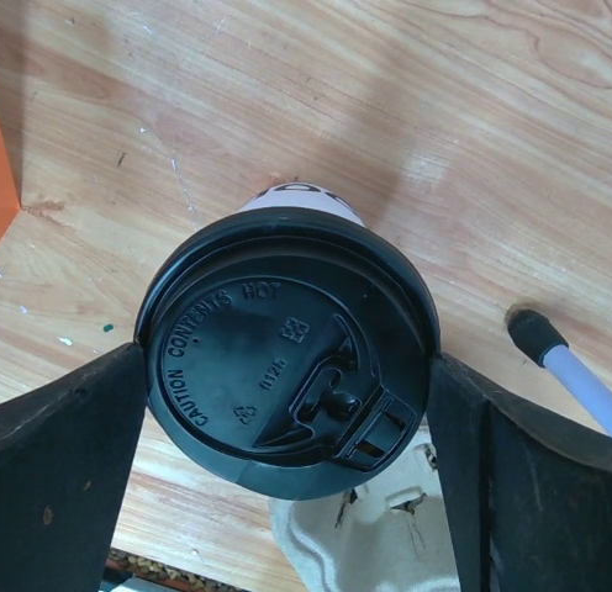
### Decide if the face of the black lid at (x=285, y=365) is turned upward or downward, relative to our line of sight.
Down

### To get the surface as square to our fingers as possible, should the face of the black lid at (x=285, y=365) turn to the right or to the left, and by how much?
Turn it 4 degrees right

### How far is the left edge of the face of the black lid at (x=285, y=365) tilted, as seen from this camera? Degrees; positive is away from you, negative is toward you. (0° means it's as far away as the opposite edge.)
7

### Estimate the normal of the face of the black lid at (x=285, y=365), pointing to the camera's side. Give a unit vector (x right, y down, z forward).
[-0.07, 0.37, -0.93]

